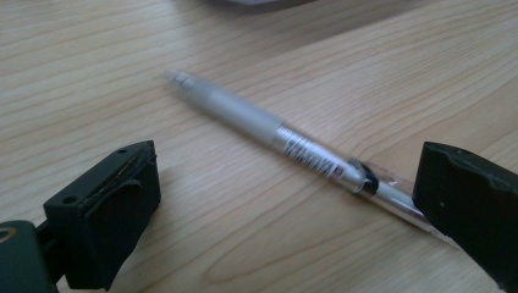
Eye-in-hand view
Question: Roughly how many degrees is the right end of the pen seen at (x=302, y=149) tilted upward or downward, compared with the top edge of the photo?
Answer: Downward by 29 degrees

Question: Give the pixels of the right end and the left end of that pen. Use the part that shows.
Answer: (x=461, y=238) and (x=168, y=74)

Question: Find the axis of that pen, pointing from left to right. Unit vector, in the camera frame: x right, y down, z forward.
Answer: (0.87, 0.49, -0.09)

